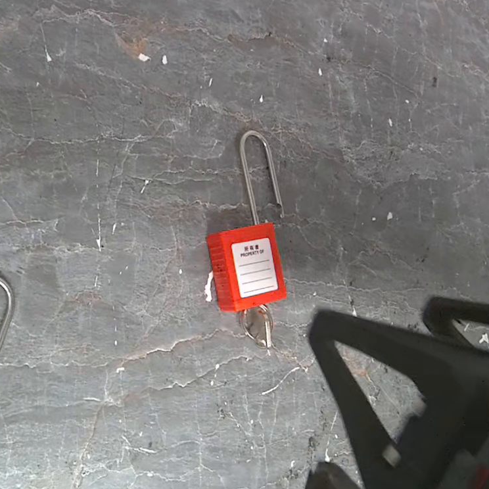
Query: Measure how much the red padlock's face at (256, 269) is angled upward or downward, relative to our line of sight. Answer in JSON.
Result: {"direction": "up", "degrees": 5}
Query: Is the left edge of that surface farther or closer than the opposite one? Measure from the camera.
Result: closer
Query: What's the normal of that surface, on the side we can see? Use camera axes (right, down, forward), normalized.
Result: x=0.52, y=-0.13, z=-0.84
